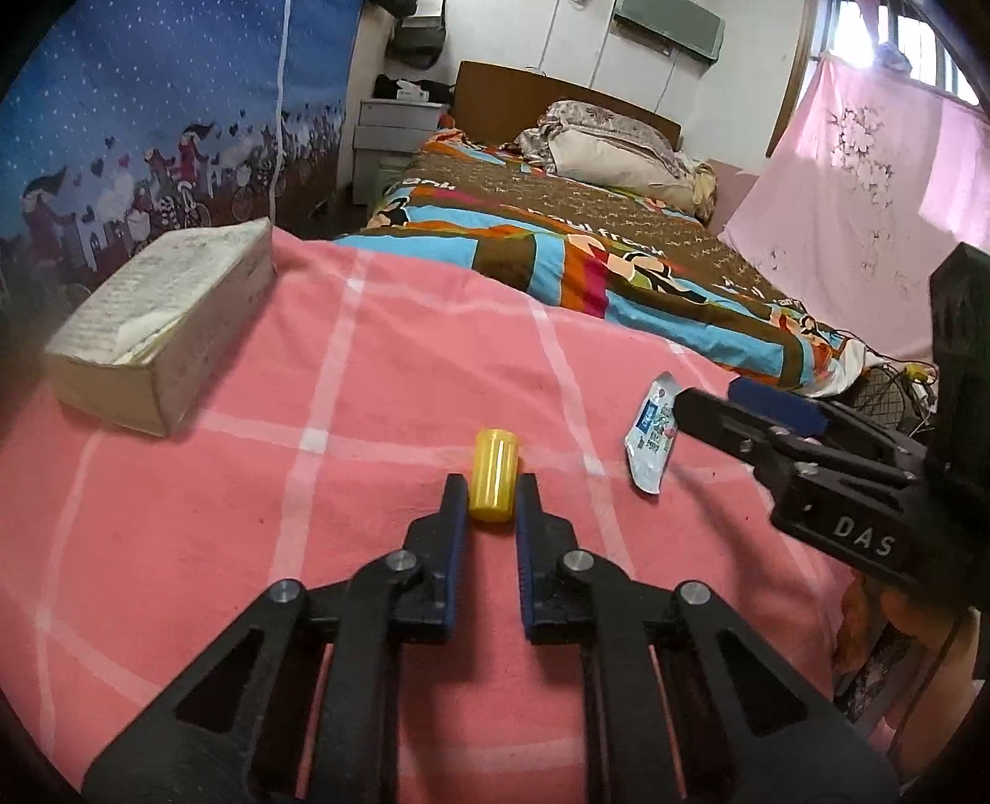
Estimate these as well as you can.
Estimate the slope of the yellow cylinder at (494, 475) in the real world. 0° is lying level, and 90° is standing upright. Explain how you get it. Ends: upper (501, 429); lower (486, 521)
Axis, lower to upper (right, down, forward): [0.14, -0.82, 0.56]
Up: [0.22, -0.68, -0.70]
Result: 11°
